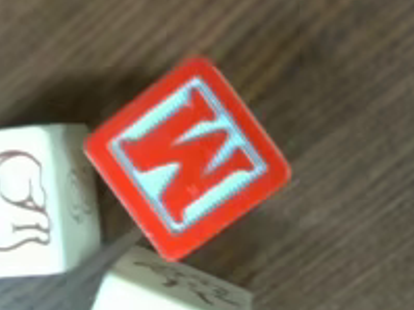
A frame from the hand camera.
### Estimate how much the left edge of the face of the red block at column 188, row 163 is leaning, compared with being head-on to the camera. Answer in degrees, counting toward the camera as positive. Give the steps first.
Normal (right, down, forward): (-0.09, 0.05, -0.99)
Result: -7

